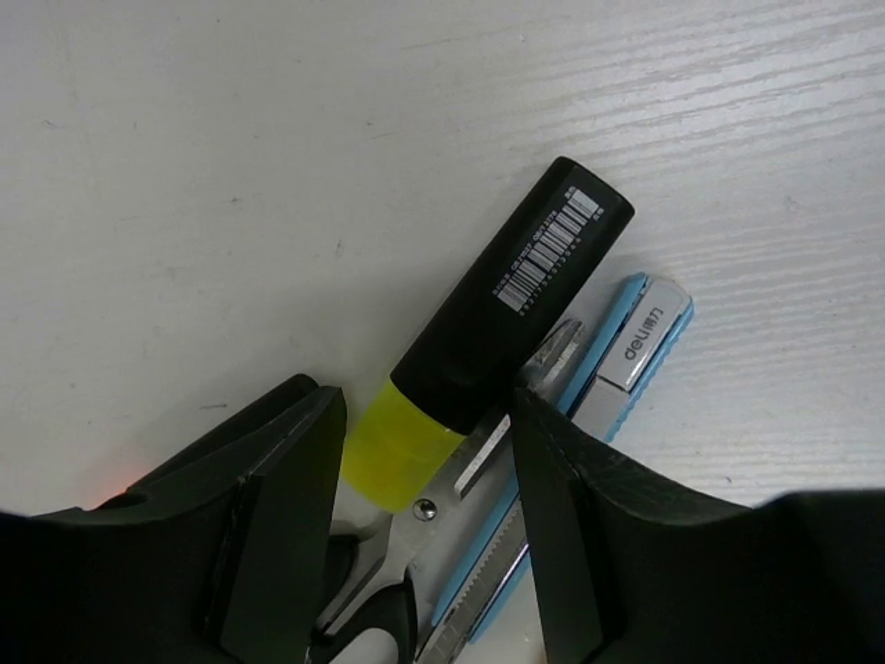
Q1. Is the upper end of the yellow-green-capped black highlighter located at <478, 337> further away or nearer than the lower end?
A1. nearer

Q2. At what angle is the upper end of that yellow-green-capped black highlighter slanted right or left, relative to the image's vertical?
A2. right by 36 deg

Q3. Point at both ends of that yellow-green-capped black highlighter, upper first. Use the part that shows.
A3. <597, 177> and <363, 494>

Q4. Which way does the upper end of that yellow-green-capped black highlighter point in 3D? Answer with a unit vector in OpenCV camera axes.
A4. (0.57, -0.79, -0.21)

